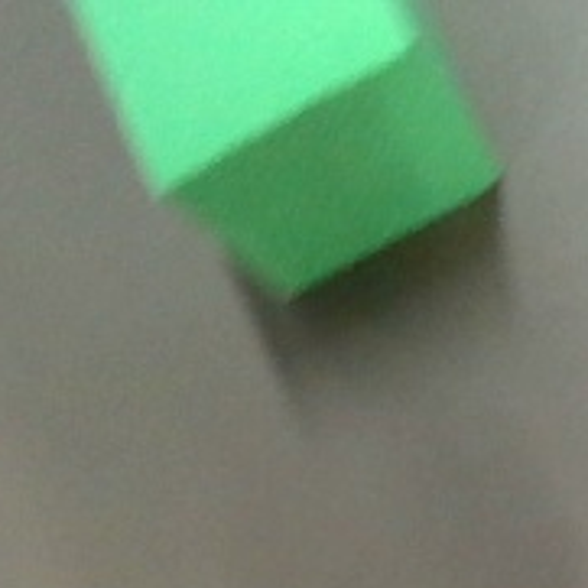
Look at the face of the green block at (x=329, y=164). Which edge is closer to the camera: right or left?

left

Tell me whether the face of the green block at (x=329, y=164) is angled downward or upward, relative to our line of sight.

down

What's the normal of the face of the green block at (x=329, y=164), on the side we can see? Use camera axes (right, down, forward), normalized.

[0.33, 0.83, -0.45]

